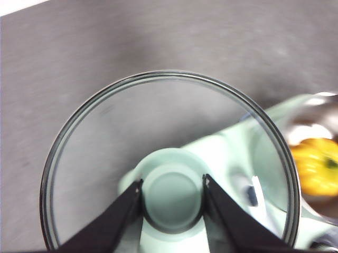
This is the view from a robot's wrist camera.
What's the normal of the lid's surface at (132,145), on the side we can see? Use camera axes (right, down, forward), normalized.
x=0.03, y=-0.23, z=-0.97
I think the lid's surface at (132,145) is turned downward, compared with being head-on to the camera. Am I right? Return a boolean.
False
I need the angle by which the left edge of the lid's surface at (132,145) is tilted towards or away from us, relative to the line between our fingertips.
Towards us by 3°.
